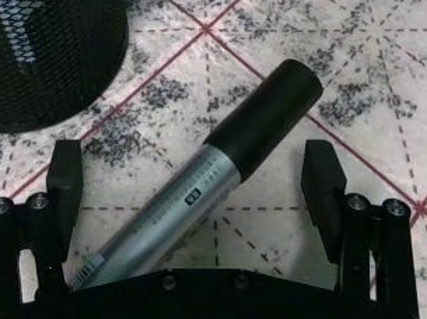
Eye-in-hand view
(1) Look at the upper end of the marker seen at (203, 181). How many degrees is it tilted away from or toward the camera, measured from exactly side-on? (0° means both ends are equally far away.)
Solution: 15 degrees away
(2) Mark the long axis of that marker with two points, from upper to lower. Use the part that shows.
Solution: (311, 71) and (83, 302)
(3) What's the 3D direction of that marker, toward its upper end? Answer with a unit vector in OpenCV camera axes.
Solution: x=0.69, y=-0.67, z=0.28
